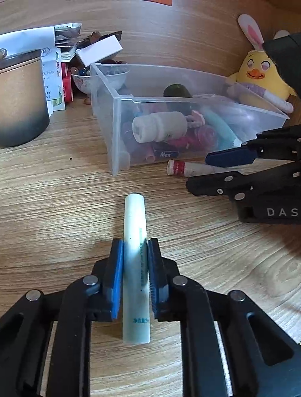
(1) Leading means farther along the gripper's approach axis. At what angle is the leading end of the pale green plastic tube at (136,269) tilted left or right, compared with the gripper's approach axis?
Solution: 0°
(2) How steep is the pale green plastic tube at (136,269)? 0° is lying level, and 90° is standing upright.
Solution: 0°
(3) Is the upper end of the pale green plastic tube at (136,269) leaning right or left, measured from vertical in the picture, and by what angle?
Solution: 0°
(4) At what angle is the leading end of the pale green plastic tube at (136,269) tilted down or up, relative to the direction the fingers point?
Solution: up by 35°
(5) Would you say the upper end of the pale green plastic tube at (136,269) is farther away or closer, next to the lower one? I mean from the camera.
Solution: farther away
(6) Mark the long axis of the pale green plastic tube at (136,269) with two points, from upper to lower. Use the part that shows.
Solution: (135,193) and (136,344)
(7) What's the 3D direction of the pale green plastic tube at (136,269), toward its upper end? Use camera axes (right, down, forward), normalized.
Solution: x=-0.06, y=-0.77, z=0.64
